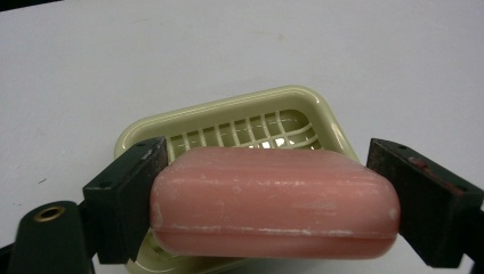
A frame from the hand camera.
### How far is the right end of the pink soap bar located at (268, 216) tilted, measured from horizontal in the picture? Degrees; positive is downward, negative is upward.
1

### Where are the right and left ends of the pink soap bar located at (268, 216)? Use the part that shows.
(401, 218) and (148, 213)

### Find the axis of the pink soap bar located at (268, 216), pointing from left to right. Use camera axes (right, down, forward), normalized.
x=1.00, y=0.03, z=0.02

